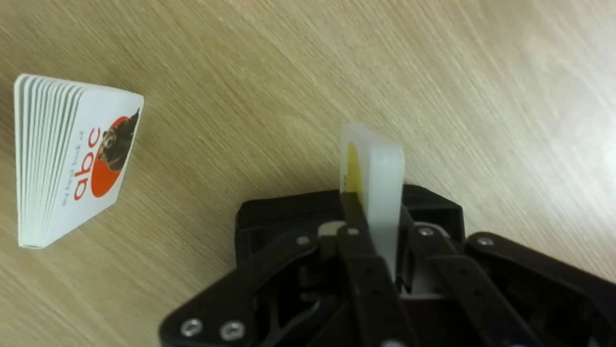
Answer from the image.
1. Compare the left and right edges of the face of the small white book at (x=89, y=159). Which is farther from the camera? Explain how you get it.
Normal (right, down, forward): [0.94, 0.31, 0.18]
Result: the right edge
